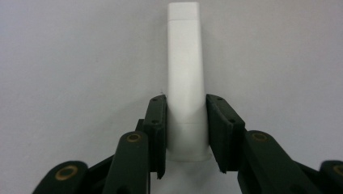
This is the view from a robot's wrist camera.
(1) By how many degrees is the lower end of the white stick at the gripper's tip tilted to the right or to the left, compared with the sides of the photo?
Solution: to the right by 1°
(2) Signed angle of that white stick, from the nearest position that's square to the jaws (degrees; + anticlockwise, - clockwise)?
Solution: 1
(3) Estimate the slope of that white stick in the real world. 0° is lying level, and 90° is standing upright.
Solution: 1°
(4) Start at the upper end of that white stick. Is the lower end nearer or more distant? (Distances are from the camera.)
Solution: nearer
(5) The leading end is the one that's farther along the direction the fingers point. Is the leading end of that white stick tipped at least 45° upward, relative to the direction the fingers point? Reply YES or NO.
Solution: YES
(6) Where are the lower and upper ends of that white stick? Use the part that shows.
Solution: (187, 161) and (183, 2)
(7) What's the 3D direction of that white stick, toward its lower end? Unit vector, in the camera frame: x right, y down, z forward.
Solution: x=0.01, y=0.99, z=-0.17
